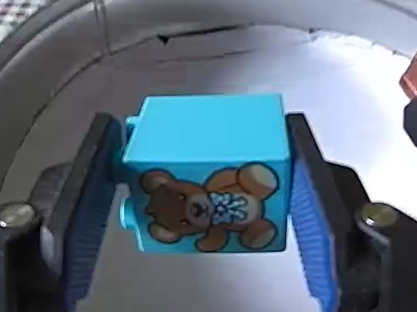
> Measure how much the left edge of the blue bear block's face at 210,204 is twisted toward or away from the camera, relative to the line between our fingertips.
5 deg away
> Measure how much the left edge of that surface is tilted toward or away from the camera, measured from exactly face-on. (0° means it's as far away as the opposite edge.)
5 deg away
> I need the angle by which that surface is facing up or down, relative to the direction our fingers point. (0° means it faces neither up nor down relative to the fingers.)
3 deg down
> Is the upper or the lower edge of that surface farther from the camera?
Lower
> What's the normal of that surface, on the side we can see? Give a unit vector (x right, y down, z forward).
(-0.06, 0.60, -0.80)
